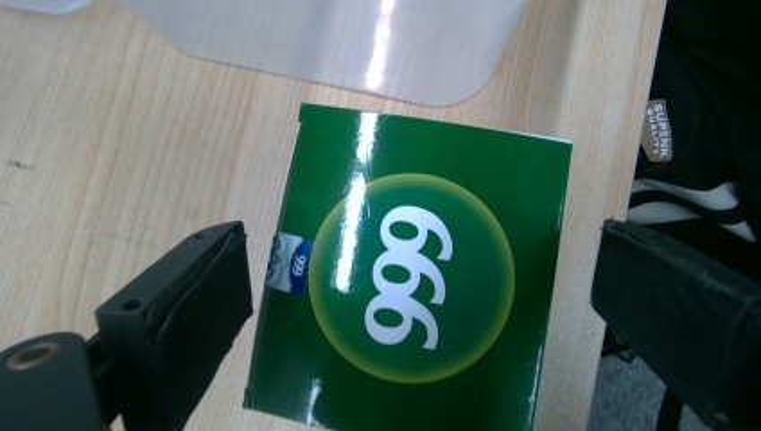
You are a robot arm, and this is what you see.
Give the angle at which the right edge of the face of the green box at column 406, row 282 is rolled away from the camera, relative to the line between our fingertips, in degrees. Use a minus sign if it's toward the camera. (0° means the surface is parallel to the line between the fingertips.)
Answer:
-4
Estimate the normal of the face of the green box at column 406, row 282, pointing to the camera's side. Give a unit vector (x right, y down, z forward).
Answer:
x=-0.07, y=-0.10, z=-0.99
